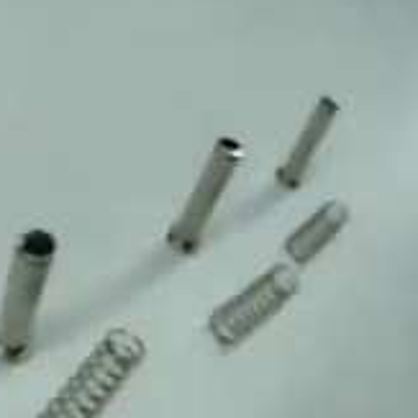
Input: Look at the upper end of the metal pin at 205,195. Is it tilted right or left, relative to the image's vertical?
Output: right
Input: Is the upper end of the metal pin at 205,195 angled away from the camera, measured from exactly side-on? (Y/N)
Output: N
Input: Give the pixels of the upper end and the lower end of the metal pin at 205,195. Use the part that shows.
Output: 233,140 and 177,249
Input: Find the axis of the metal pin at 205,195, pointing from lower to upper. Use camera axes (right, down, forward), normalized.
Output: x=0.38, y=-0.70, z=-0.61
